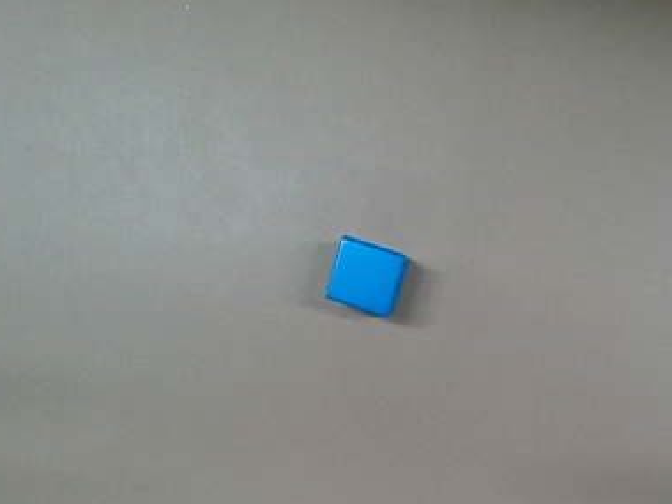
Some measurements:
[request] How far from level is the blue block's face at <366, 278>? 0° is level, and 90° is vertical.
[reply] 2°
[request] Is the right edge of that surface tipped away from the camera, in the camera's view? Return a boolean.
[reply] false
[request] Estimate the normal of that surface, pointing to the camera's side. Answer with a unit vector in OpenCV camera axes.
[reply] [-0.19, -0.02, -0.98]
